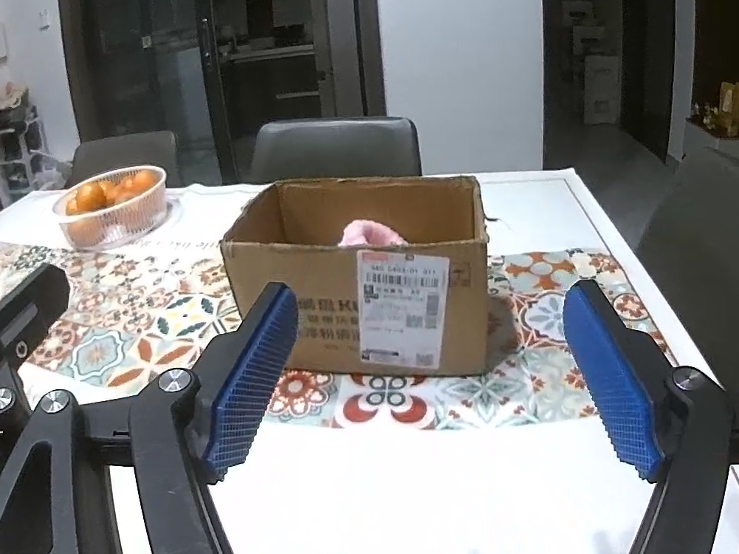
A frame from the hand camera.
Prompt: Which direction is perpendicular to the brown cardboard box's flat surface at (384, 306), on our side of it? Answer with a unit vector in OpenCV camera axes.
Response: x=-0.17, y=0.57, z=-0.81

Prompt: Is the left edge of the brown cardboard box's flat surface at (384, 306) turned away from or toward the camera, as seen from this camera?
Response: away from the camera

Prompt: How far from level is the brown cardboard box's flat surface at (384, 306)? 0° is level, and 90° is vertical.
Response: 90 degrees

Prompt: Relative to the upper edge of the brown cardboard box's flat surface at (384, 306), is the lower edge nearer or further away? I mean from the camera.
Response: further away

